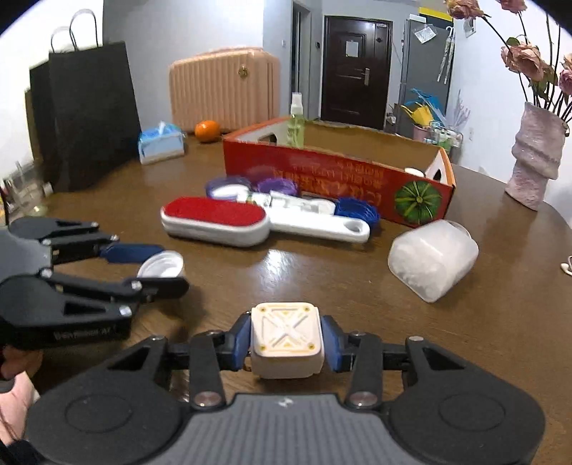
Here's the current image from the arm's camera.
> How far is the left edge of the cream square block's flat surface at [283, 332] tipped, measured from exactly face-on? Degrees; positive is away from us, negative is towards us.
0
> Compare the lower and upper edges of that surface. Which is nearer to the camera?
Lower.
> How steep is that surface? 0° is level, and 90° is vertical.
6°.
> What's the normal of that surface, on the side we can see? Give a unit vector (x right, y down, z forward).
(0.00, -0.76, -0.65)
